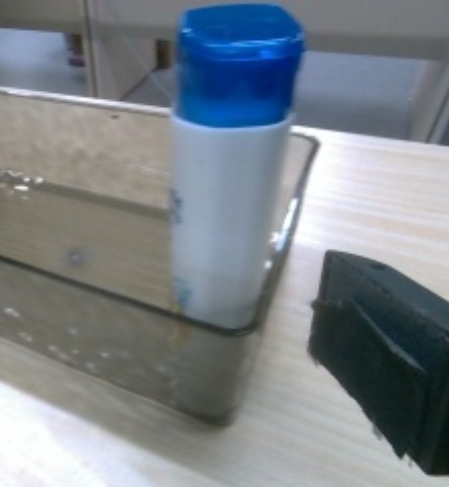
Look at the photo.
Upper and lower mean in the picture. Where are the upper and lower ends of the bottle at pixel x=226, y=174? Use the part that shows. x=241, y=4 and x=213, y=326
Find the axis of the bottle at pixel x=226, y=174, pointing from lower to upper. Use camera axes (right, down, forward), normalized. (0.07, -0.78, -0.63)
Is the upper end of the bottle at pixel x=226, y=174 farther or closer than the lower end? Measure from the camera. closer
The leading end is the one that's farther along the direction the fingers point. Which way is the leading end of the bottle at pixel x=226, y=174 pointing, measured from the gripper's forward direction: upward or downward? downward
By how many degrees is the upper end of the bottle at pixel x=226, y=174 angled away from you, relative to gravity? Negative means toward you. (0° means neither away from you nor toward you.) 4
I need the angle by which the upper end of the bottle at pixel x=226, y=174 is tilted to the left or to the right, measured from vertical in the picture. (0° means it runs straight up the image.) 5° to the right
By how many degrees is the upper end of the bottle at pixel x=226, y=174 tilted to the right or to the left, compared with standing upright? 1° to the left
